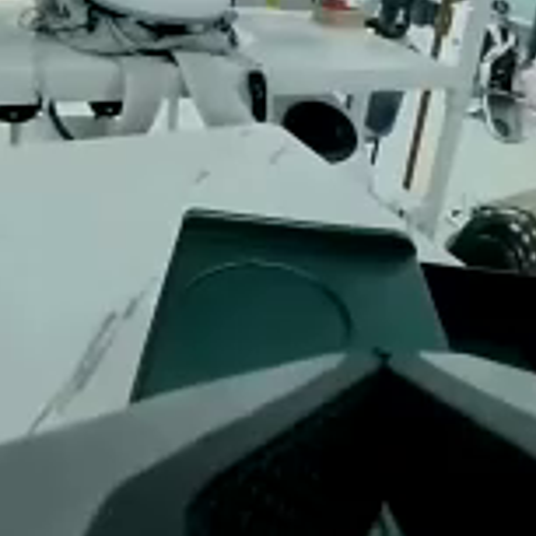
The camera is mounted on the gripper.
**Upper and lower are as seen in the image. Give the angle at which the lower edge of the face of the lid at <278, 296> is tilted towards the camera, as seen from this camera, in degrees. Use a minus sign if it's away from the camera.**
47

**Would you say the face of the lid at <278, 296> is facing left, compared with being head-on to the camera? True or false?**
False.

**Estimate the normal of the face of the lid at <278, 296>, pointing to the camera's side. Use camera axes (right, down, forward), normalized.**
x=0.13, y=-0.76, z=-0.64

